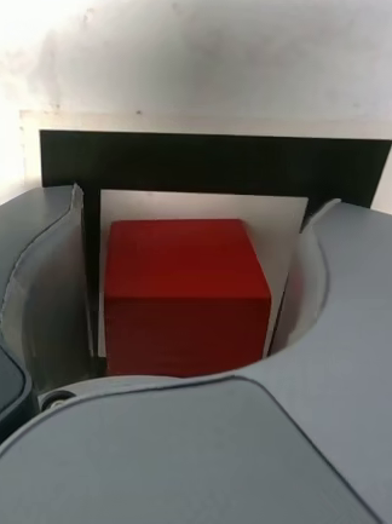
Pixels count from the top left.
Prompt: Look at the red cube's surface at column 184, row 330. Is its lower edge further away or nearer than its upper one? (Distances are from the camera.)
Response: further away

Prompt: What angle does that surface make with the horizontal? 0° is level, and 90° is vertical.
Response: 5°

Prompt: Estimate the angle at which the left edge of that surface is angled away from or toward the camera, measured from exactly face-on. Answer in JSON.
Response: {"direction": "toward", "degrees": 6}

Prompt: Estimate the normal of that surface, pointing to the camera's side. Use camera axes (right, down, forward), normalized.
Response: x=0.12, y=0.49, z=-0.87

